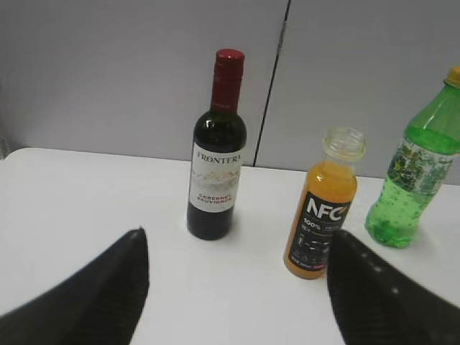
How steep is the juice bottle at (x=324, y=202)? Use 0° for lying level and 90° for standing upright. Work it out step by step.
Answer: Ends: lower (x=299, y=276); upper (x=350, y=128)
Axis, upper to lower (right, down, forward): x=-0.17, y=0.87, z=0.46
Up: x=0.06, y=-0.82, z=-0.57
Result: 81 degrees
